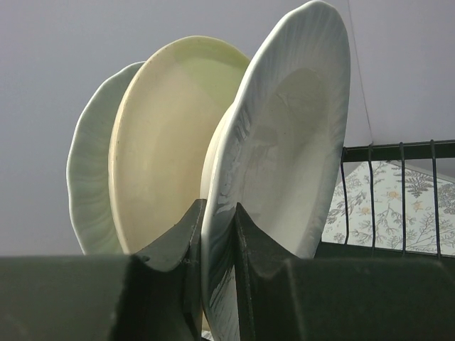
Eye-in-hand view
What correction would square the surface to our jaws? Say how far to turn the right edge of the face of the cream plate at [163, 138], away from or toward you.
turn it toward me by 54 degrees

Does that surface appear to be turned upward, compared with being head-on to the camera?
yes

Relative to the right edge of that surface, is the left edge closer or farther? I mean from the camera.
closer

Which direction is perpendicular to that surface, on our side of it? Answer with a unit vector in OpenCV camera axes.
[0.82, -0.09, -0.57]

